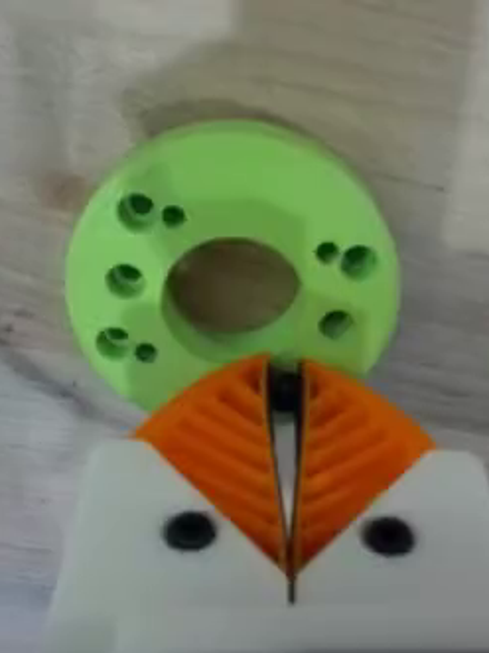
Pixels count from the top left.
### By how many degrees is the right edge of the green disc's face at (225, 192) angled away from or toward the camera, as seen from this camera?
2° toward

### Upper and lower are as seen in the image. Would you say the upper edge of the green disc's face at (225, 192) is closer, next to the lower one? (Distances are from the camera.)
yes

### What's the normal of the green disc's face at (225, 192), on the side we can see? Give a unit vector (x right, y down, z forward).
x=-0.01, y=0.45, z=-0.89

